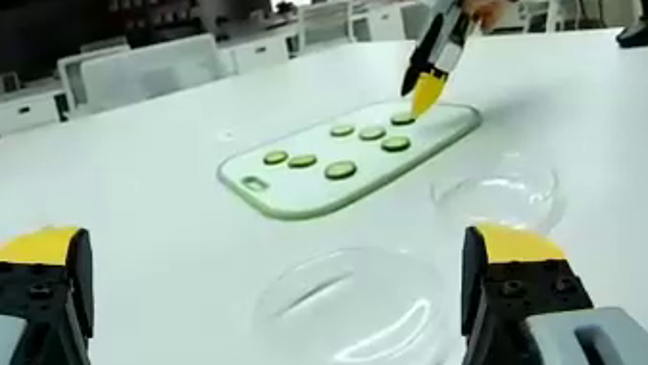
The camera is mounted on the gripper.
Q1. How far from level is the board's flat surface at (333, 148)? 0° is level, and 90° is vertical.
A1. 0°

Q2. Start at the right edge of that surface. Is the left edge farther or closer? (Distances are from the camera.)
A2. farther

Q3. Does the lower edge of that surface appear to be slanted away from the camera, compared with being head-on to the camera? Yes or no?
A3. no

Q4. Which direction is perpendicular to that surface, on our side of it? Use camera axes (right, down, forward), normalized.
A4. (-0.18, -0.89, -0.43)

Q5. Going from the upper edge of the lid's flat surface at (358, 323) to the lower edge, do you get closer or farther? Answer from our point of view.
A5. closer

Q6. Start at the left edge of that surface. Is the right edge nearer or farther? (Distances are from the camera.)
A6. nearer

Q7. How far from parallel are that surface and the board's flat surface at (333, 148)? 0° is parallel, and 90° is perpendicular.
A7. 0°

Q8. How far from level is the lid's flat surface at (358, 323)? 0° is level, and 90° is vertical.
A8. 0°

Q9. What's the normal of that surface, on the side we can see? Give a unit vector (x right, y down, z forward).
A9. (-0.18, -0.89, -0.43)

